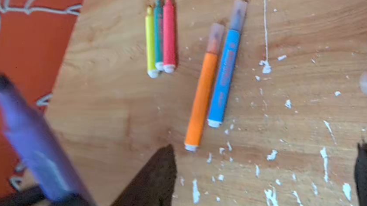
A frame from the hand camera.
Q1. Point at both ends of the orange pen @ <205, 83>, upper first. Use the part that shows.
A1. <218, 23> and <190, 151>

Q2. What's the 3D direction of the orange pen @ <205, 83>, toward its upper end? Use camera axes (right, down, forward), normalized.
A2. x=0.21, y=-0.98, z=0.00

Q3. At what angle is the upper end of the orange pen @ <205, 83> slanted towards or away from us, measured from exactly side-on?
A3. 4 degrees away from us

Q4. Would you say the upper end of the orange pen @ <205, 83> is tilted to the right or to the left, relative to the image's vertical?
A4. to the right

